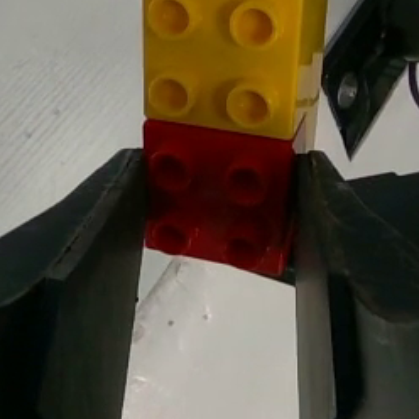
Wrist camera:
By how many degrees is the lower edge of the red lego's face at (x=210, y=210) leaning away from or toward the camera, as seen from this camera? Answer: away by 27°
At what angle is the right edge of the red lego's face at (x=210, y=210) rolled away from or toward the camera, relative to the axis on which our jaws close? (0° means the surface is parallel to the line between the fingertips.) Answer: toward by 10°
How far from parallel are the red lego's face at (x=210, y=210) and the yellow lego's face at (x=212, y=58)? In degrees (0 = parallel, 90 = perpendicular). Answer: 4°
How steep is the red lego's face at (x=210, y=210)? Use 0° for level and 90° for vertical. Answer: 61°
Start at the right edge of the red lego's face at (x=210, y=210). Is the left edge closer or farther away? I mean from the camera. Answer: farther away
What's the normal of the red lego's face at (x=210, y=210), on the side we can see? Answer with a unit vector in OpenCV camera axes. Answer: (-0.22, 0.44, -0.87)
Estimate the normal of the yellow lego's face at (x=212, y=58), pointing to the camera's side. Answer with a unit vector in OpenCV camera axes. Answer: (-0.29, 0.44, -0.85)
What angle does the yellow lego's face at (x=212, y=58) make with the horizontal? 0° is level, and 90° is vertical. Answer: 65°
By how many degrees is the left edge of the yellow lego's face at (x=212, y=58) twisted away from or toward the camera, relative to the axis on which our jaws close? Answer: away by 14°
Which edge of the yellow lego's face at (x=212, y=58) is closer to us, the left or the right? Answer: right
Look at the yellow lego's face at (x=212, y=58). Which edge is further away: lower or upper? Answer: lower
